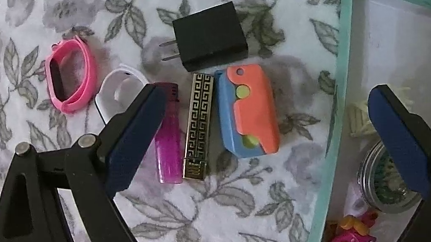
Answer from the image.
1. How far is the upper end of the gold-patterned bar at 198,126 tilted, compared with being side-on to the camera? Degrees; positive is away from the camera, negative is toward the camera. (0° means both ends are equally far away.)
0
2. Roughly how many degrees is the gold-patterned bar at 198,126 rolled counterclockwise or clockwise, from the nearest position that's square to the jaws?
4° clockwise.
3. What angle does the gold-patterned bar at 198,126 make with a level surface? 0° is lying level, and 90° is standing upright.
0°.
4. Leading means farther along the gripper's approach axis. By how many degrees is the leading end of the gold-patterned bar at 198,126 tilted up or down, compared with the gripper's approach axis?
49° up.
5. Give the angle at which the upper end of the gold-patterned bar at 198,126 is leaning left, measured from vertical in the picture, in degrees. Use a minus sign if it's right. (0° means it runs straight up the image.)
-5
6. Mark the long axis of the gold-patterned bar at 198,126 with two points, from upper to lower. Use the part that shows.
204,73 and 194,179
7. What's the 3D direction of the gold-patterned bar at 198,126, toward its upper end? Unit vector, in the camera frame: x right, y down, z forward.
(0.10, -0.99, 0.03)
